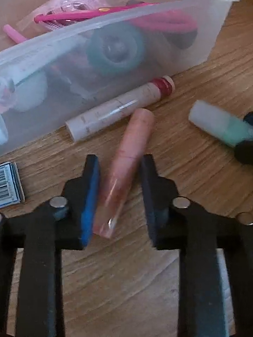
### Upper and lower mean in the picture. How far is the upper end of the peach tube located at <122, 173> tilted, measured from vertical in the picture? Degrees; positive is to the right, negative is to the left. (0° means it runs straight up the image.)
21

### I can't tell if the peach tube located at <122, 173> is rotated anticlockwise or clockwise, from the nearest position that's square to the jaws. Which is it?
Clockwise

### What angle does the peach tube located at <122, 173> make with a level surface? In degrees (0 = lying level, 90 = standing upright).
5 degrees

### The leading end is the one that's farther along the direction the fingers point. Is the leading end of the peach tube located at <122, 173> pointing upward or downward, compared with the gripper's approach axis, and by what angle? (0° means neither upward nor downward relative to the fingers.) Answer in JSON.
{"direction": "up", "degrees": 43}

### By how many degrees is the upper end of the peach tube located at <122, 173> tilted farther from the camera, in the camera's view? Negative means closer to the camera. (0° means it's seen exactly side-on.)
16

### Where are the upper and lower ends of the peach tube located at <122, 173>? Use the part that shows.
<146, 108> and <97, 236>

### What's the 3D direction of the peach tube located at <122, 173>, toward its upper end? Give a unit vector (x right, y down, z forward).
(0.33, -0.90, 0.27)

